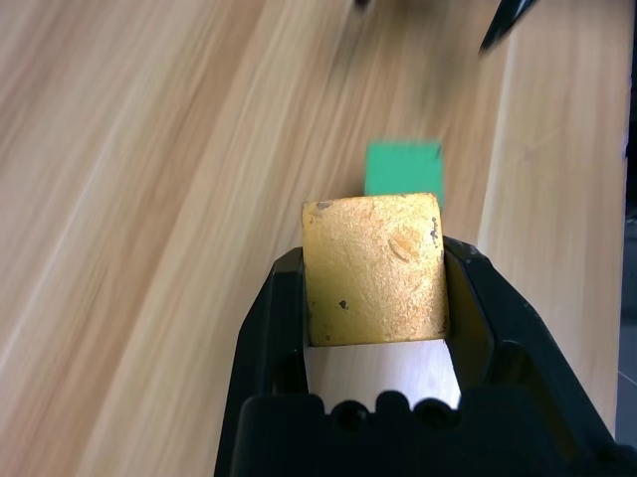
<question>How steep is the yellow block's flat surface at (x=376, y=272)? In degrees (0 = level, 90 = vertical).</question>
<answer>8 deg</answer>
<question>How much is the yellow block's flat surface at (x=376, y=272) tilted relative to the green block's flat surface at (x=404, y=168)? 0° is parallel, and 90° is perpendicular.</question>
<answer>10 deg</answer>
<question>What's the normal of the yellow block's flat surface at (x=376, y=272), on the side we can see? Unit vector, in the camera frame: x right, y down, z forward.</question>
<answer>[-0.10, -0.17, -0.98]</answer>
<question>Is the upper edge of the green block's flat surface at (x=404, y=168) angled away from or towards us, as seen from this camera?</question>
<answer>away from us</answer>
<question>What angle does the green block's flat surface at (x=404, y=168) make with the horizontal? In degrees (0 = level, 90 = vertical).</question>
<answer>2 deg</answer>
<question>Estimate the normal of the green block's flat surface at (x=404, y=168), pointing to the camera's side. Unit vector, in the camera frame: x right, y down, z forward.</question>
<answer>[-0.12, -0.33, -0.94]</answer>
